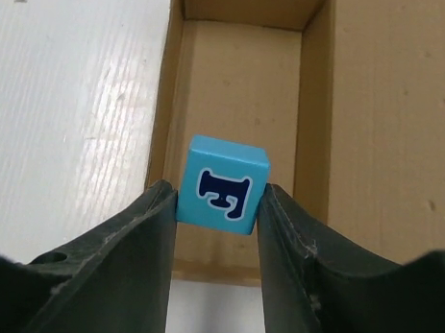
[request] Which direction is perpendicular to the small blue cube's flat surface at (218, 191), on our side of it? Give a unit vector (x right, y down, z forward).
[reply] [-0.05, 0.32, -0.95]
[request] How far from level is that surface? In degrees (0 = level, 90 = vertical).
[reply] 30 deg
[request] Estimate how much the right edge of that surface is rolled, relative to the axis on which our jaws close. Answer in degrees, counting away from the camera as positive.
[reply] -3
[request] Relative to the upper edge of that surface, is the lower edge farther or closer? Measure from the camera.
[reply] farther
